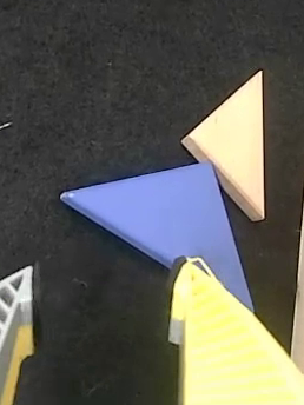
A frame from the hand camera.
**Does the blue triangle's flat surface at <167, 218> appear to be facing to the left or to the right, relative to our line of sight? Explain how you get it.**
Normal (right, down, forward): [0.30, -0.15, -0.94]
Result: To the right.

